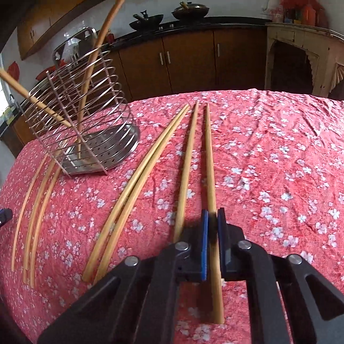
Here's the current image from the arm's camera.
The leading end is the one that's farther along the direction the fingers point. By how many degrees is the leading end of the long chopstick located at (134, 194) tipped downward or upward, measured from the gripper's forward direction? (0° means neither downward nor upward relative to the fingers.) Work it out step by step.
Ends: upper (186, 110); lower (97, 283)
Axis, lower to upper (right, down, forward): [0.37, -0.76, 0.53]
Fingers: [0.24, -0.24, 0.94]
Result: Up by 38 deg
